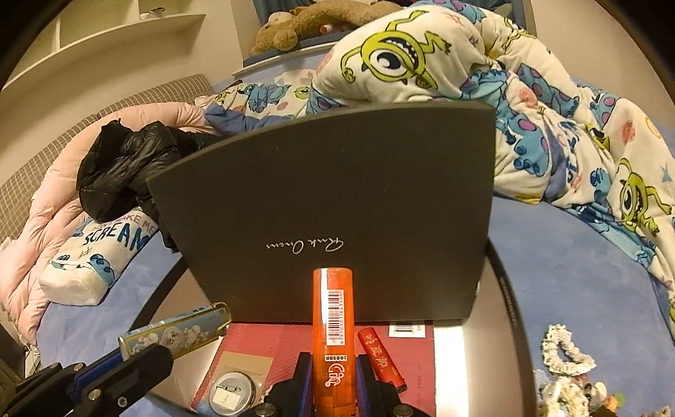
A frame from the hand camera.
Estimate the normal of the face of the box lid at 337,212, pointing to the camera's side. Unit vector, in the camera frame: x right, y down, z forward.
[-0.15, 0.45, -0.88]
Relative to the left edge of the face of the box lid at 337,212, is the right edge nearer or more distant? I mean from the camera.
Nearer
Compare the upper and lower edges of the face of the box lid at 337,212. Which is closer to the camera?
The upper edge
